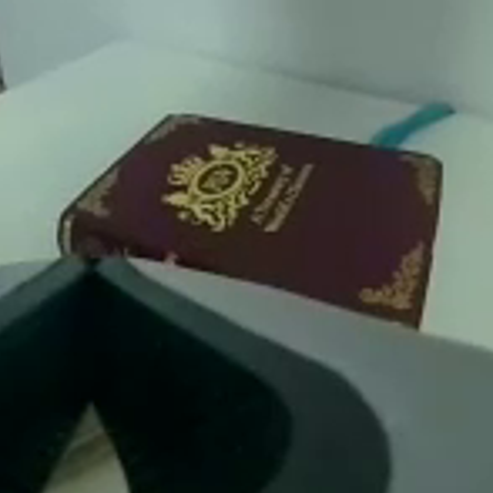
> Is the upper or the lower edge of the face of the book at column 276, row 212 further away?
upper
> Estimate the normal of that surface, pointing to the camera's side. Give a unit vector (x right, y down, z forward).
x=-0.02, y=-0.73, z=-0.69
